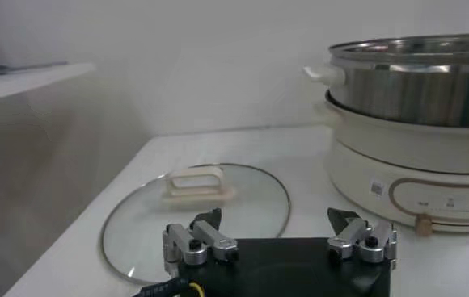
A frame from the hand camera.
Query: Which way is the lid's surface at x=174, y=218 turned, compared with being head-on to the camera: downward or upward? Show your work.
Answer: Normal (right, down, forward): x=-0.11, y=-0.90, z=-0.42
Result: upward
